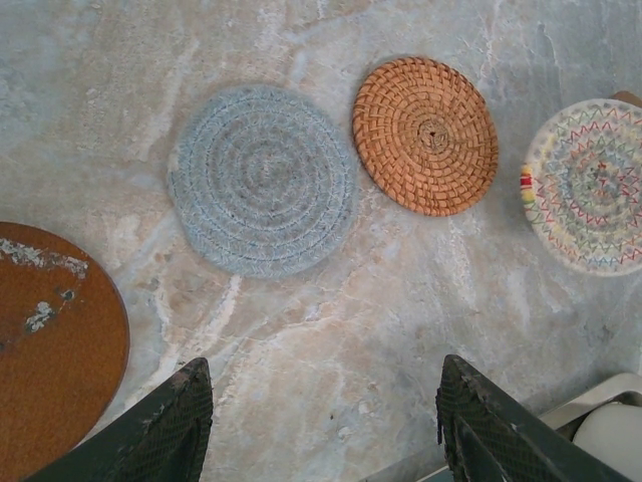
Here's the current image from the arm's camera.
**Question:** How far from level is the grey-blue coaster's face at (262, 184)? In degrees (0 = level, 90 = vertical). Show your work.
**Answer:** Normal (right, down, forward): [0.31, -0.17, -0.94]
Up: [0.31, -0.17, -0.94]
Result: 0 degrees

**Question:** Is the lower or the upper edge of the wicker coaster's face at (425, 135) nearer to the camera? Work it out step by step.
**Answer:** Normal (right, down, forward): [0.31, -0.16, -0.94]
Result: The lower edge

